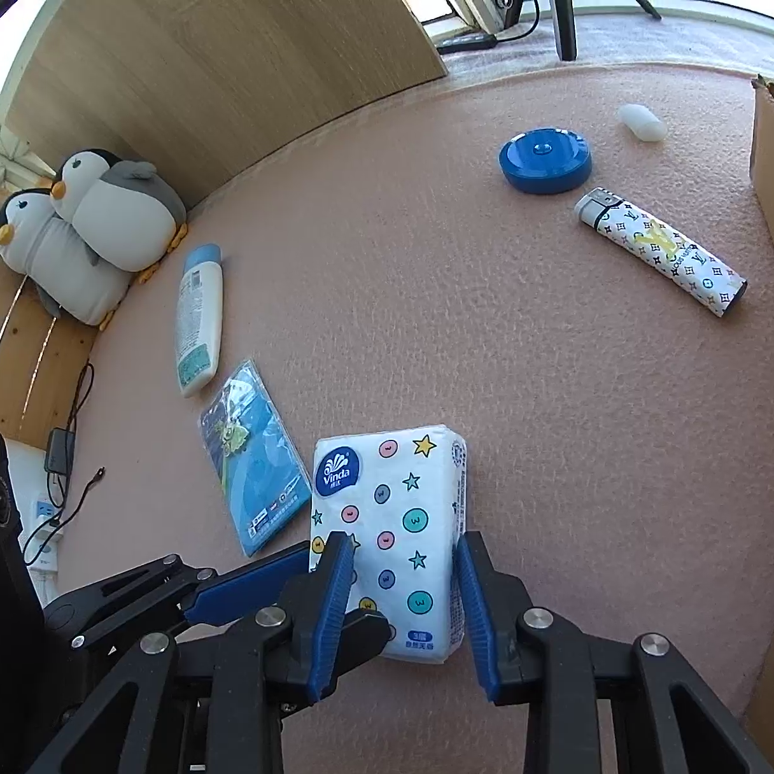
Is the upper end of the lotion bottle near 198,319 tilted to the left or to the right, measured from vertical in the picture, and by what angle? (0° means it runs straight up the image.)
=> right by 3 deg
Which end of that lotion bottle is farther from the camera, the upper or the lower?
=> upper
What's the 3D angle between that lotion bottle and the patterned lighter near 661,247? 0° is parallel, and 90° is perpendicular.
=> 21 deg
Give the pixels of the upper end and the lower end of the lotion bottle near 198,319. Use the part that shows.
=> 205,243 and 197,396
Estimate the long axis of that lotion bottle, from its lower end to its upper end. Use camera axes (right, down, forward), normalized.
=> x=-0.23, y=-0.87, z=0.45
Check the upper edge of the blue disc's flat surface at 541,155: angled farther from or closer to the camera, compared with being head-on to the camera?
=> farther
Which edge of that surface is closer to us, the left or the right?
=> right
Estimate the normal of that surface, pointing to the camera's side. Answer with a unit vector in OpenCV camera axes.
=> x=-0.51, y=-0.30, z=-0.81
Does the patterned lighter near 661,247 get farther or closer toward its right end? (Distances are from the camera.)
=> closer
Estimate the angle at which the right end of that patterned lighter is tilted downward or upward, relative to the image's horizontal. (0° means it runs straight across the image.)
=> down by 35 deg
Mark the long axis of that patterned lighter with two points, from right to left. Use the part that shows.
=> 735,306 and 579,196
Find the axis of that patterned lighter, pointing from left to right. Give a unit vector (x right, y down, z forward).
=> x=0.48, y=0.65, z=-0.59
